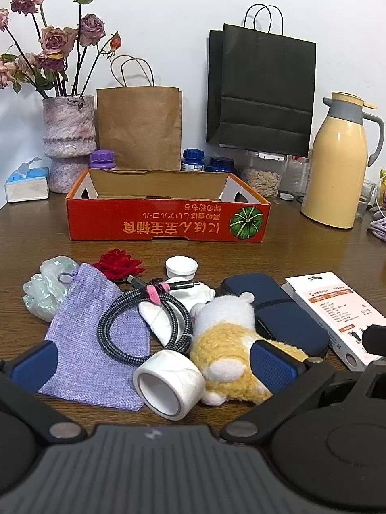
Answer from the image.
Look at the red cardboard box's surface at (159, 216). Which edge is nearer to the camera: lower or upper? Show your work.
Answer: Normal (right, down, forward): [0.18, 0.52, -0.83]
Result: Upper.
